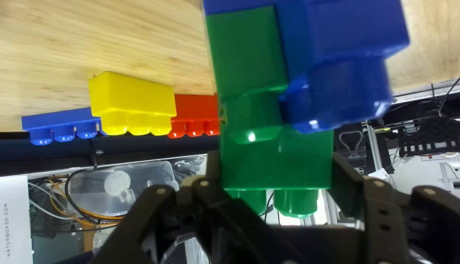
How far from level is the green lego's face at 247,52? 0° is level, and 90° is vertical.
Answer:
84 degrees
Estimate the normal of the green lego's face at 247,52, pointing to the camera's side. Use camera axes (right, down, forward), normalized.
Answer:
(-0.07, 0.00, -1.00)
